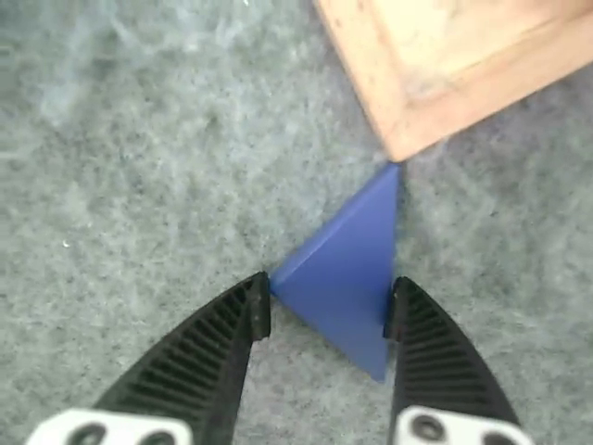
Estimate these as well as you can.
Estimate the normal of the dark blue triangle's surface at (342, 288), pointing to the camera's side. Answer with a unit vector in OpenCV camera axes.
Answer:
(0.06, 0.35, -0.94)
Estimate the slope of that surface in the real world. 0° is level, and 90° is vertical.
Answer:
2°
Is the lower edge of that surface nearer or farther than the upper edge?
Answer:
Farther
